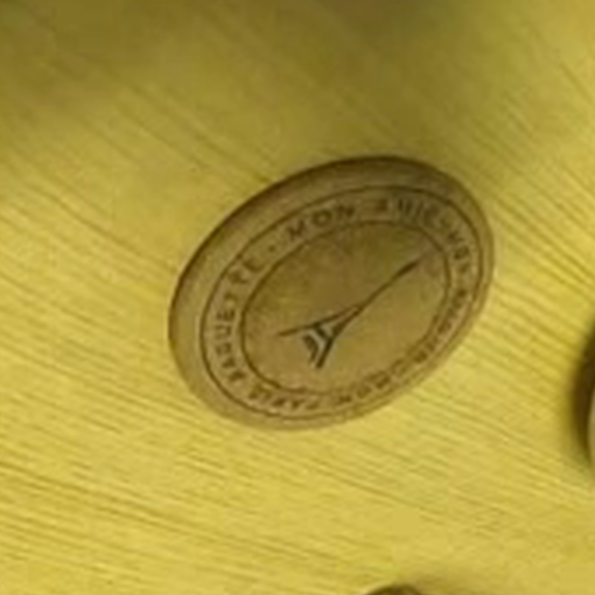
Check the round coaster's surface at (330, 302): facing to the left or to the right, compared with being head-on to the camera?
right
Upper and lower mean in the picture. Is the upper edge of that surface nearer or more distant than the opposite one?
nearer
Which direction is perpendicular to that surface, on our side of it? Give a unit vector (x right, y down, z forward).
x=0.39, y=0.61, z=-0.69
